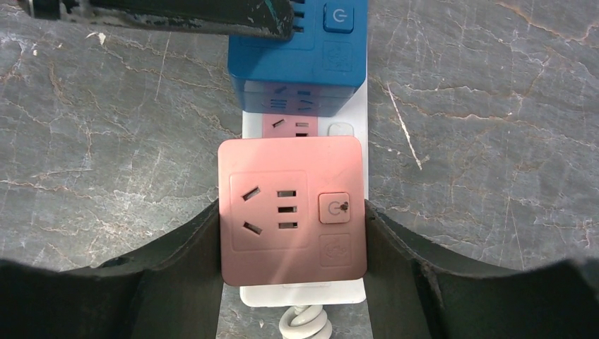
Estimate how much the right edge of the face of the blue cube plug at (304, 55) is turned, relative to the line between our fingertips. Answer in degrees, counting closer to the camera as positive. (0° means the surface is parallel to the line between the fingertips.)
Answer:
-6
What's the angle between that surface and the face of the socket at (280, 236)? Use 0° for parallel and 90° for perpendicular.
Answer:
3 degrees.
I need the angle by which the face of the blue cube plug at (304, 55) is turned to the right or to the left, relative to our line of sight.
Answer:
To the right by 8 degrees.
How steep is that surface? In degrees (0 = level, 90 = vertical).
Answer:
1 degree.
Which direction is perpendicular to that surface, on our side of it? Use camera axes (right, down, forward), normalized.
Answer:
(0.11, -0.04, -0.99)
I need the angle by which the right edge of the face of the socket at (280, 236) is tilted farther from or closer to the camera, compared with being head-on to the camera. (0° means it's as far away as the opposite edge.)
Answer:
0 degrees.
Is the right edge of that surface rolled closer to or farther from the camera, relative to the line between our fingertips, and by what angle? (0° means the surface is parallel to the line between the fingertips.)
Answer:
Farther from the camera by 3 degrees.
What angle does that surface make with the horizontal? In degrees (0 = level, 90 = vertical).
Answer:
4 degrees.
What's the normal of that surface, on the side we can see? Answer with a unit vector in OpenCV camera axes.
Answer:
(0.06, -0.05, -1.00)
